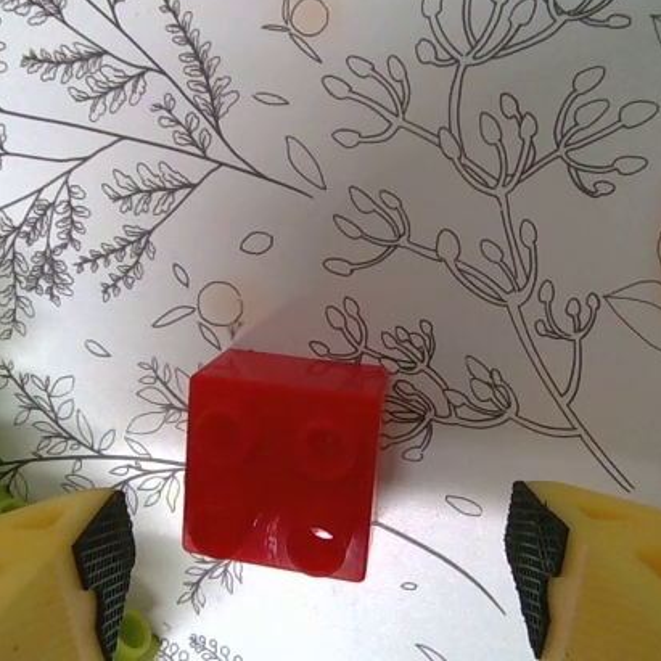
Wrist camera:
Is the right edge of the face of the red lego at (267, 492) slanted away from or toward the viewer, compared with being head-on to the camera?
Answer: Toward.
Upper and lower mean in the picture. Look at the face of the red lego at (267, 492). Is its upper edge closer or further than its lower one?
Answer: Closer.
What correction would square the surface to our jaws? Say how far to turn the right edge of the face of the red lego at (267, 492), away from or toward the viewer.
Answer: Turn it 11 degrees away from the viewer.
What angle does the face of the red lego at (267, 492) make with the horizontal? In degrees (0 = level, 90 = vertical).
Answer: 1 degree.
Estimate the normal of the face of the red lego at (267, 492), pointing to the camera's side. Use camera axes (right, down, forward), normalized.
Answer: [-0.16, 0.18, -0.97]
